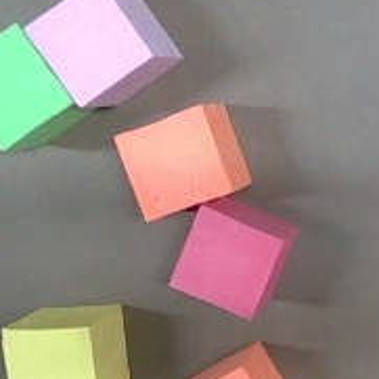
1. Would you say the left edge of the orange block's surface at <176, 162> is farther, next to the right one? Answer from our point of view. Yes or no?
Yes.
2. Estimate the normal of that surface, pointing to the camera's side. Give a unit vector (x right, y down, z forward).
(-0.30, 0.11, -0.95)
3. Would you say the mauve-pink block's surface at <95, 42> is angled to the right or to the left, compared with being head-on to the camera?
To the left.
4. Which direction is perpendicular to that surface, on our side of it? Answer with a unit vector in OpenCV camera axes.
(-0.31, 0.14, -0.94)
